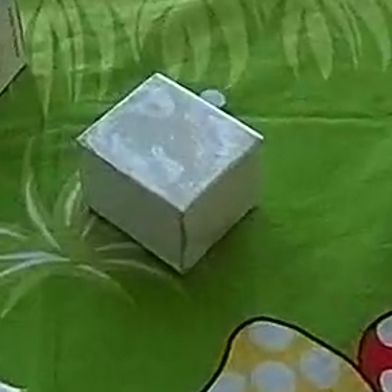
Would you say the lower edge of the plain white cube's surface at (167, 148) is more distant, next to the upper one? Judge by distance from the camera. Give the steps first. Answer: Normal (right, down, forward): x=0.03, y=-0.61, z=-0.79
Result: Nope.
